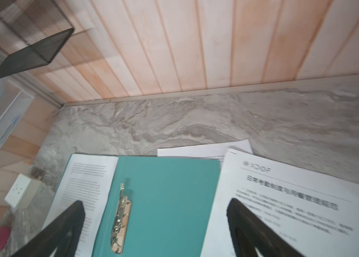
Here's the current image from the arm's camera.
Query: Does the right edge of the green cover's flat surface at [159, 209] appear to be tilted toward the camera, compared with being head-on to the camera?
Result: Yes.
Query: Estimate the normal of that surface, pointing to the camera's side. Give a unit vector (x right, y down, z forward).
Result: x=-0.24, y=-0.47, z=-0.85
